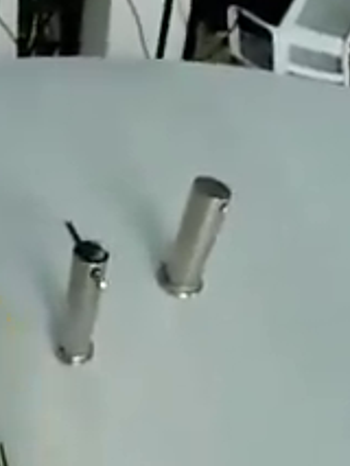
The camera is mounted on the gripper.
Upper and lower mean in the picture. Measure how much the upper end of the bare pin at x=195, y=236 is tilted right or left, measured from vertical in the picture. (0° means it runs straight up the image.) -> right by 20 degrees
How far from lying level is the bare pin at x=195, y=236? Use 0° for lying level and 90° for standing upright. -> 89 degrees
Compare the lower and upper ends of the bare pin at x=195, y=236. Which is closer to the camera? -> the upper end
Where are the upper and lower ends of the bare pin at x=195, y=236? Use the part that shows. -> x=215, y=178 and x=173, y=294
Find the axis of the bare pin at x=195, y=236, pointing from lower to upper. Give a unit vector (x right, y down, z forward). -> (0.27, -0.77, -0.58)
